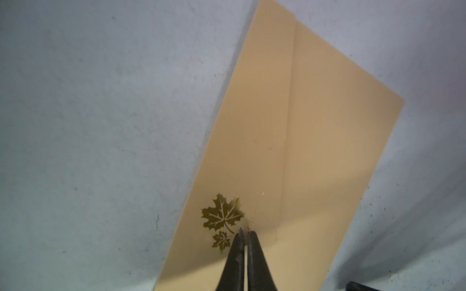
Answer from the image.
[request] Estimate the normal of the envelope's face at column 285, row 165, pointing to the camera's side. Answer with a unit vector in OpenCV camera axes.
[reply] [0.20, 0.18, -0.96]
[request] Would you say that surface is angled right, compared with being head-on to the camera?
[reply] Yes
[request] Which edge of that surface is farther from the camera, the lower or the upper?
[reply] Lower
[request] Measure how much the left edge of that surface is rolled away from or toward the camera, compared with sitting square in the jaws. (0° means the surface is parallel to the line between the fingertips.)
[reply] Toward by 13 degrees
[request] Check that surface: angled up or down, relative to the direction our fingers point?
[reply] Up
